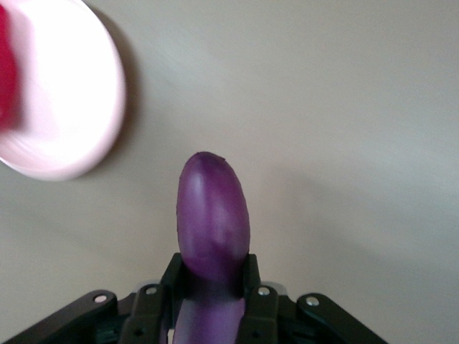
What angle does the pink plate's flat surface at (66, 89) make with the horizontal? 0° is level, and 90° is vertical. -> 2°
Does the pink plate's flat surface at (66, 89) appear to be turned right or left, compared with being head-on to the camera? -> Left
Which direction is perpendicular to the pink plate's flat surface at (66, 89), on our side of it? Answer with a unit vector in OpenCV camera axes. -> [-0.20, 0.16, -0.97]
